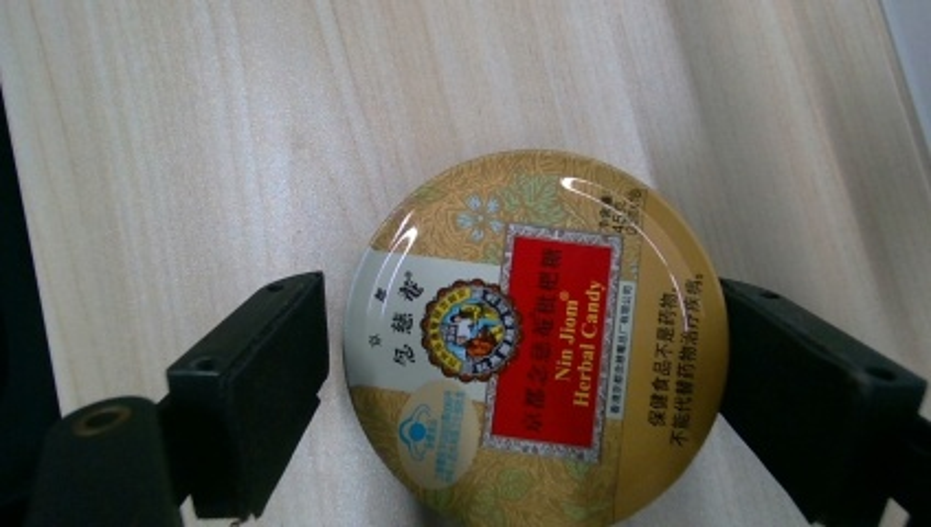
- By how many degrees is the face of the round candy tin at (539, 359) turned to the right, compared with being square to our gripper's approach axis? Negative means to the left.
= -3
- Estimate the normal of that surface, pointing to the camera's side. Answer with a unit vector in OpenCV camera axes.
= x=-0.04, y=-0.08, z=-1.00
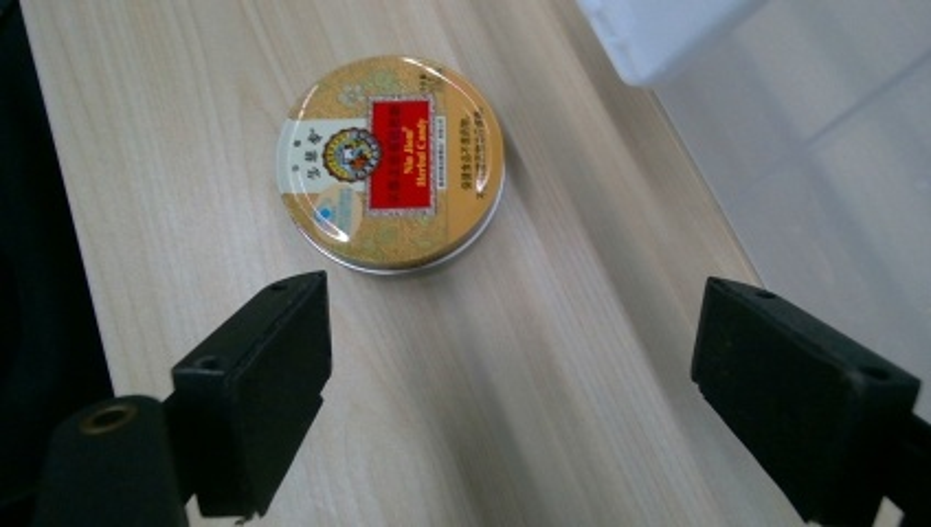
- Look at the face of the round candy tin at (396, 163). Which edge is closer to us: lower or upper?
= Lower.
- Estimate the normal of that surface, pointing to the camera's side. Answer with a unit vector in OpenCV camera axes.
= x=0.02, y=-0.26, z=-0.97
